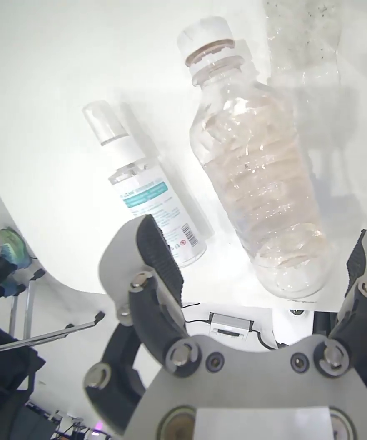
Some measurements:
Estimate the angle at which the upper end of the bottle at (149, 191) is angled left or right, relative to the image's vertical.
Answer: Left by 35°
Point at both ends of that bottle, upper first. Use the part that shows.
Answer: (90, 103) and (198, 258)
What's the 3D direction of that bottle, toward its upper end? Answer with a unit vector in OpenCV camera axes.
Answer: x=-0.54, y=-0.82, z=-0.18
